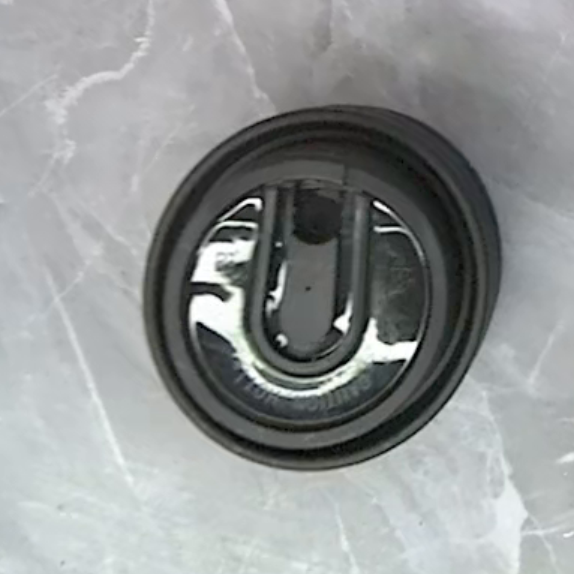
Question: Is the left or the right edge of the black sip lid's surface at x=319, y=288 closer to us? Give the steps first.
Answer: Normal (right, down, forward): (-0.23, 0.19, -0.96)
Result: the right edge

